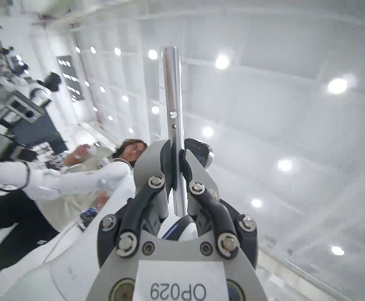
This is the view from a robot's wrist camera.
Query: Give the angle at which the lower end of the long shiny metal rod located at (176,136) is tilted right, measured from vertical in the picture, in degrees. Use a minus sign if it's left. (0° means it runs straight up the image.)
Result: 3
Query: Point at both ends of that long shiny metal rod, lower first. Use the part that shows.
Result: (180,216) and (171,46)
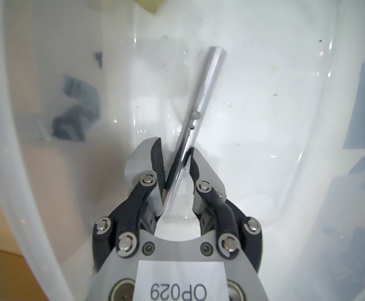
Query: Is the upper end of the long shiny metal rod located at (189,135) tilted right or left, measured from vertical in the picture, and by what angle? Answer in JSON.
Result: {"direction": "right", "degrees": 19}
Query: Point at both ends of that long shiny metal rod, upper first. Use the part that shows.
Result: (219,47) and (163,211)
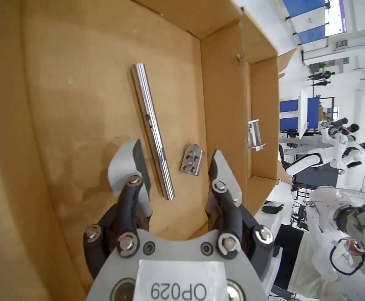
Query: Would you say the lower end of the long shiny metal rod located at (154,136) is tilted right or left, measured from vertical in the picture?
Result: right
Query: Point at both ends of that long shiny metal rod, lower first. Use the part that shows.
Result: (170,200) and (136,63)
